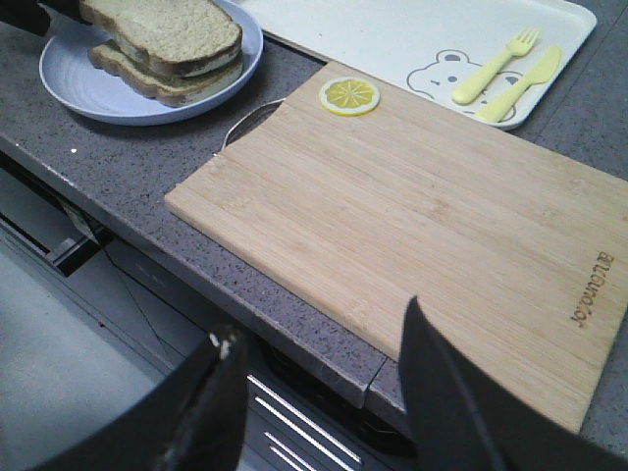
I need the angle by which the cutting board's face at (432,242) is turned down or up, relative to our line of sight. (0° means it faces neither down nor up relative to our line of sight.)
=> Up by 36 deg
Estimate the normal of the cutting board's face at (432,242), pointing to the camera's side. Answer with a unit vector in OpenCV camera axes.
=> [-0.01, -0.59, -0.81]
